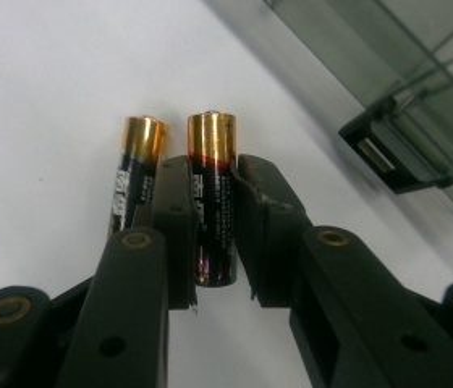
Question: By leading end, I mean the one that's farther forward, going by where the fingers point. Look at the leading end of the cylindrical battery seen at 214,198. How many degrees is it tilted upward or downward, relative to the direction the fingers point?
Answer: up by 75 degrees

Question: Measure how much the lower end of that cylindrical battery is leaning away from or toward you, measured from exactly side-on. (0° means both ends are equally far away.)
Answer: away by 5 degrees

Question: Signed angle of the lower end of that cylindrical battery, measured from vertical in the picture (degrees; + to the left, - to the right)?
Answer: -3

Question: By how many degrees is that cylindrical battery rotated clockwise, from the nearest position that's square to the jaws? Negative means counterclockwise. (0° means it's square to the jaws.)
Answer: -3

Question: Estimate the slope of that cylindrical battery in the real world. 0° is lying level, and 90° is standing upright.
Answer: 3 degrees

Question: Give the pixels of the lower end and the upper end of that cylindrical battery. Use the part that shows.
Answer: 218,285 and 210,112

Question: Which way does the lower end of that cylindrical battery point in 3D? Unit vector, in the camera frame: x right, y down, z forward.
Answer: x=0.04, y=1.00, z=0.06

